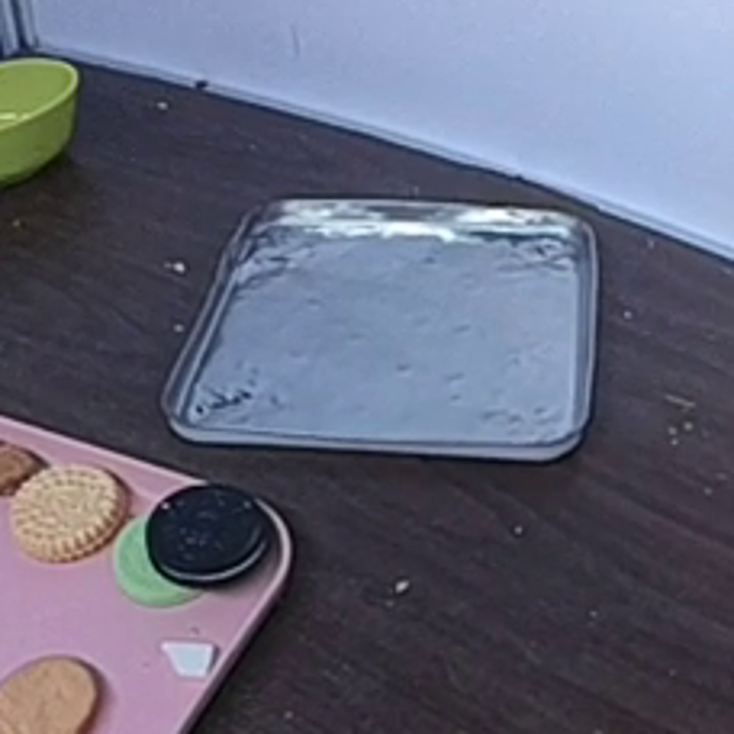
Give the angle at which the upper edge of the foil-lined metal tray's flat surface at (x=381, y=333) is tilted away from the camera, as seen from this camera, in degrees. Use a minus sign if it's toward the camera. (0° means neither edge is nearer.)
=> 53
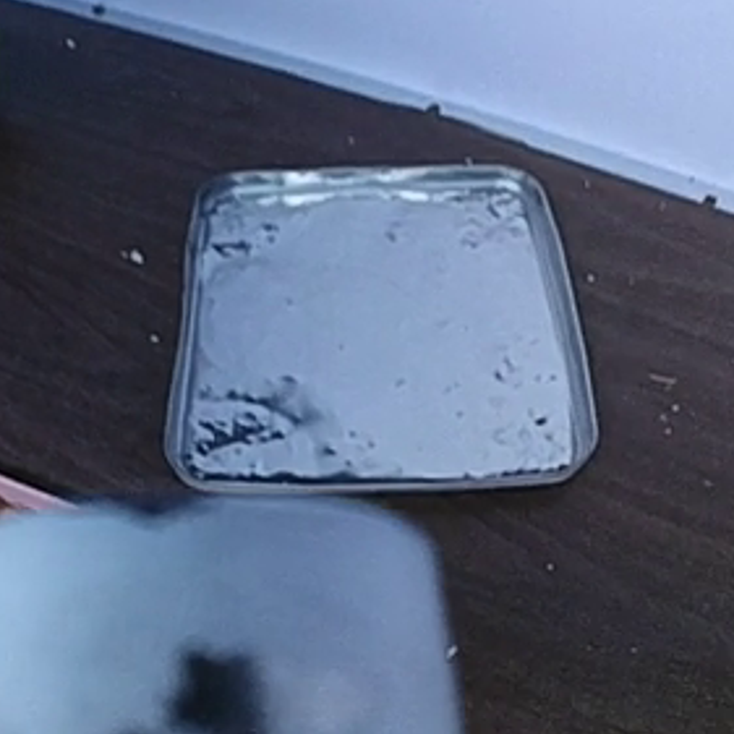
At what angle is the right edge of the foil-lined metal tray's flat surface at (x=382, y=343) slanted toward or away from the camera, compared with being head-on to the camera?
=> 4° away
